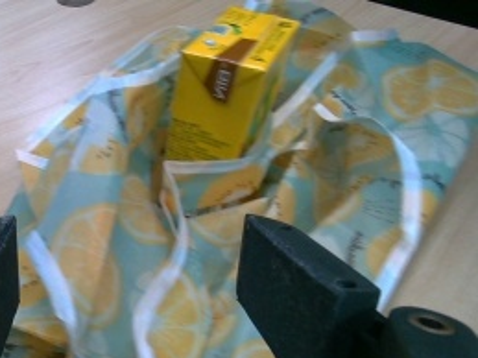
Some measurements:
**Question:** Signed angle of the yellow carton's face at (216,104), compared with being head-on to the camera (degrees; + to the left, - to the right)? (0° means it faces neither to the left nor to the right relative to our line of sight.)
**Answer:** 20

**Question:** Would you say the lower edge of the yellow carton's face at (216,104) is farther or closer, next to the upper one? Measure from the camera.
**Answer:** Farther

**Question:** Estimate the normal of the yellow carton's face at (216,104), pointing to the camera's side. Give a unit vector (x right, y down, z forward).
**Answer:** (-0.28, 0.55, -0.79)

